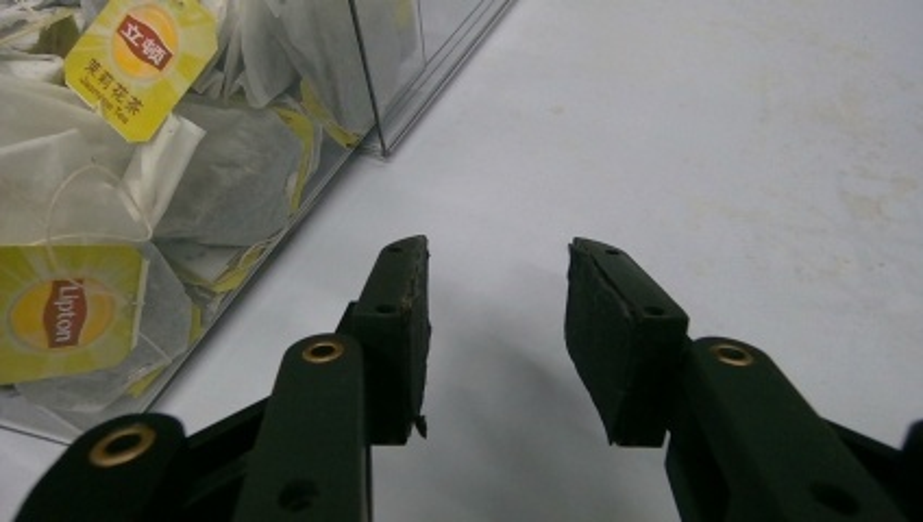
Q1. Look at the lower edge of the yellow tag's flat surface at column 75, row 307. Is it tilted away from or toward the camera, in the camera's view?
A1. away

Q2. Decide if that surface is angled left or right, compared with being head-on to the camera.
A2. right

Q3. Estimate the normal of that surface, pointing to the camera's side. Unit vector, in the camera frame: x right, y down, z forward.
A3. [0.76, 0.38, -0.52]

